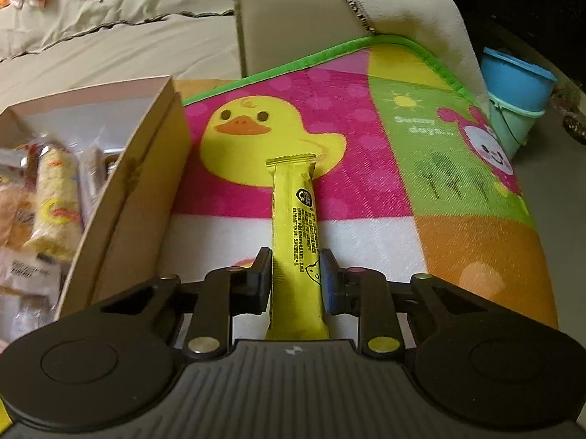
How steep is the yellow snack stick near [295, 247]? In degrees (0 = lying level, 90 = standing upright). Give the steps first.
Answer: Ends: upper [291, 153]; lower [298, 340]
Axis, lower to upper (right, down, forward): (-0.03, -0.81, 0.59)
Up: (-0.01, -0.61, -0.79)
Result: 2°
